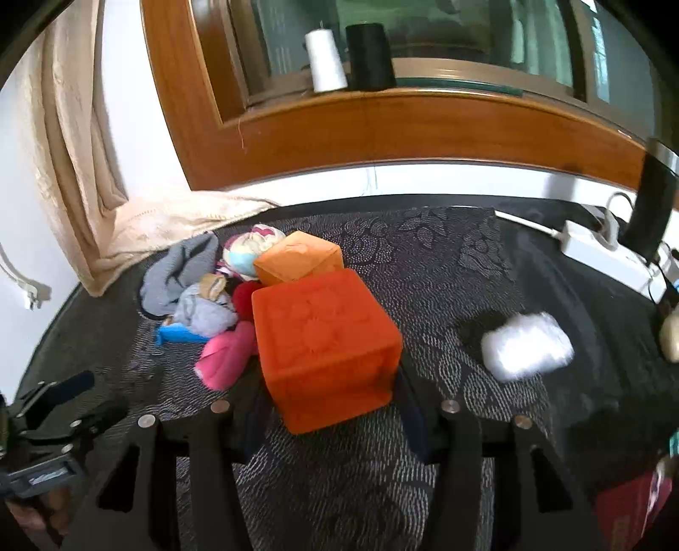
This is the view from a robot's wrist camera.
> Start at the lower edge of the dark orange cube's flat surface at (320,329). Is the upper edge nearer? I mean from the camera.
no
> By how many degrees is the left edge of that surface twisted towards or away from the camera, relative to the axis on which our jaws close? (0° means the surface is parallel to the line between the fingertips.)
away by 5 degrees
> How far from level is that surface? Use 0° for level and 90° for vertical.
7 degrees
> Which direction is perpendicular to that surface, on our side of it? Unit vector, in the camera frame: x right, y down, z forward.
[-0.07, -0.81, -0.58]
